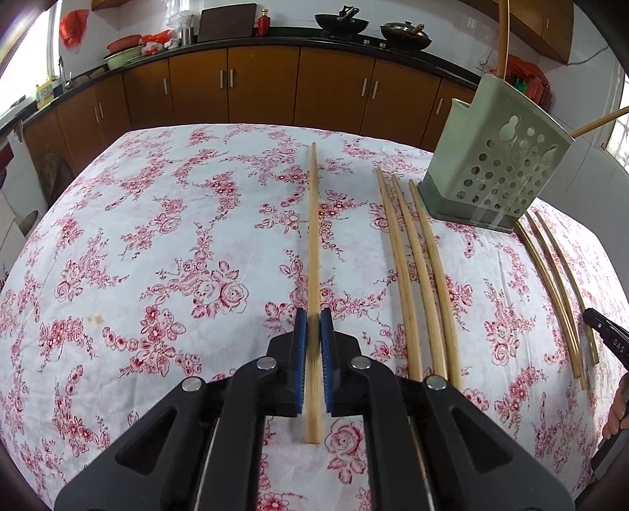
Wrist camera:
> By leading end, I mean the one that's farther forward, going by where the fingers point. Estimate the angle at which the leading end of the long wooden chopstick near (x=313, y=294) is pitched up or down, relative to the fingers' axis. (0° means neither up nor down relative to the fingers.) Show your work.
Ends: upper (x=314, y=142); lower (x=313, y=443)
Axis, lower to upper (right, down, forward): [0.00, -0.78, 0.62]
Fingers: [-0.01, -0.26, 0.96]
Result: 36° up
